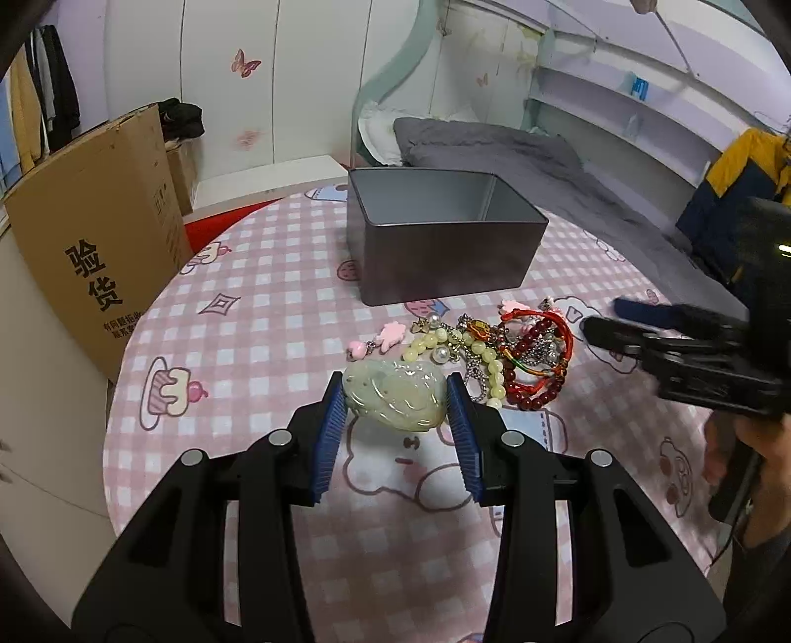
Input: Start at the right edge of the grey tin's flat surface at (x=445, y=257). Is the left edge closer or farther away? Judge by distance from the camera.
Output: closer
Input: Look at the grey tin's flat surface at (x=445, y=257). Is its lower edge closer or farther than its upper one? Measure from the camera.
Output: farther
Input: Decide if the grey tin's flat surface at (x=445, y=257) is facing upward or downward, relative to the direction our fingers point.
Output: down
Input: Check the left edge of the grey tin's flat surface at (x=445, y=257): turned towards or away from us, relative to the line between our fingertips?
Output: towards
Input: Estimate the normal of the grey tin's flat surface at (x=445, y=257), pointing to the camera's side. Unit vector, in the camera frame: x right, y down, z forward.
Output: x=0.26, y=0.74, z=-0.62
